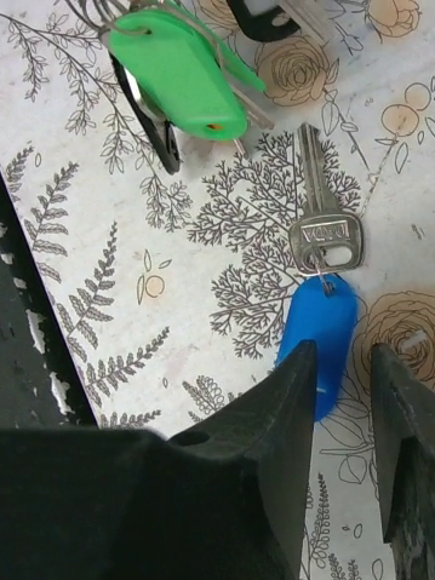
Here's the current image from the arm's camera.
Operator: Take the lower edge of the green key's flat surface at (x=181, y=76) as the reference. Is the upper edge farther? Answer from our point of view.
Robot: No.
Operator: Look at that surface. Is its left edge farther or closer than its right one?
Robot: Farther.
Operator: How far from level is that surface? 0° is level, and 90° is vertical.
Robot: 73°.
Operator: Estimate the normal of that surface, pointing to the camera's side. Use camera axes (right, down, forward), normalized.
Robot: [-0.08, 0.92, -0.39]
